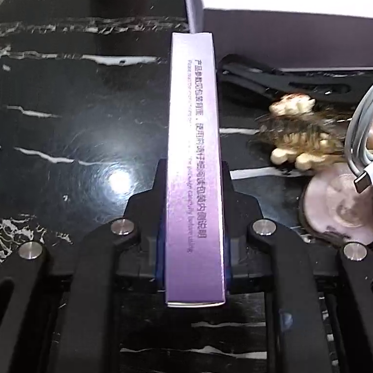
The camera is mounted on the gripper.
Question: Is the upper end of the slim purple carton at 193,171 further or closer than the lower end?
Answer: Further

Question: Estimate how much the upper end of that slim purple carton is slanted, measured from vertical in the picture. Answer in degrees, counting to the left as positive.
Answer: 0

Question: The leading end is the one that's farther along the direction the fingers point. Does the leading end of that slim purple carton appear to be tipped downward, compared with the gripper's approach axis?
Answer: No

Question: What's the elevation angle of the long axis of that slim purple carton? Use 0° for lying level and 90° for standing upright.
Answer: 4°

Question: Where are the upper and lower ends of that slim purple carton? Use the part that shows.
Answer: 192,33 and 194,307

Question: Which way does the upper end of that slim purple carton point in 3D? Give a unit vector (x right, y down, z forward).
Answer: [0.00, -0.96, 0.27]

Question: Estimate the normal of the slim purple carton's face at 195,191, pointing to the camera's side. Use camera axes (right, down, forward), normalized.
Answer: [-0.02, -0.27, -0.96]

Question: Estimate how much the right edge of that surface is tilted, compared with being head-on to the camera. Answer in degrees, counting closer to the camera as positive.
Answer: 0

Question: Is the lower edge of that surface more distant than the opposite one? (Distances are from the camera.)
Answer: No

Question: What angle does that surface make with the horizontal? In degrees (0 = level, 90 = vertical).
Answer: 4°

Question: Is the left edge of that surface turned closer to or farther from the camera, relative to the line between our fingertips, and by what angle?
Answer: 1° farther from the camera

